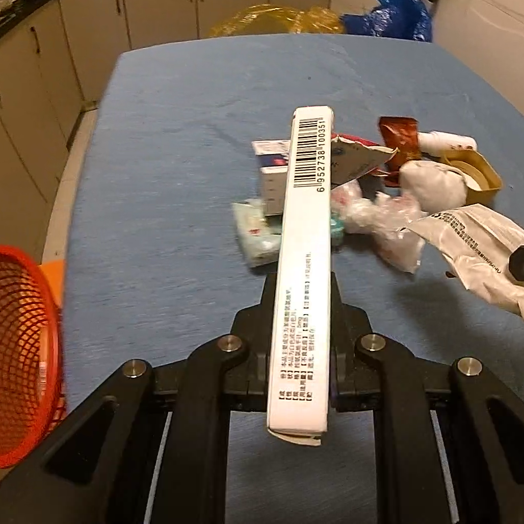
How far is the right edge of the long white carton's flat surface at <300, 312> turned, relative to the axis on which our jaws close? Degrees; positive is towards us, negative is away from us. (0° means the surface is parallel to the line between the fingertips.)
10

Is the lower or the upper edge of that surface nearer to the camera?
the lower edge

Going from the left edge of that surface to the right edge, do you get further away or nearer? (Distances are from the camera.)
nearer

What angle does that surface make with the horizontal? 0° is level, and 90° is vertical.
16°

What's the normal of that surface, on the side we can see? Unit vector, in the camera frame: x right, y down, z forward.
(-0.26, -0.41, -0.87)

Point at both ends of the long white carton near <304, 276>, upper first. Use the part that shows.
<314, 105> and <294, 444>

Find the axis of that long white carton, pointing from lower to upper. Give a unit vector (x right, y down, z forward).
(0.12, -0.91, 0.40)

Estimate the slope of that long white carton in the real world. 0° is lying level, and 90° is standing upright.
5°

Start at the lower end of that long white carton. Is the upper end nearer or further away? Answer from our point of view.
further away

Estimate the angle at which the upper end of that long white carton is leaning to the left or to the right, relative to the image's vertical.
to the right by 3°

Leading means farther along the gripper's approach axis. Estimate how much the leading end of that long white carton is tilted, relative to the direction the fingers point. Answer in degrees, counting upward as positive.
39

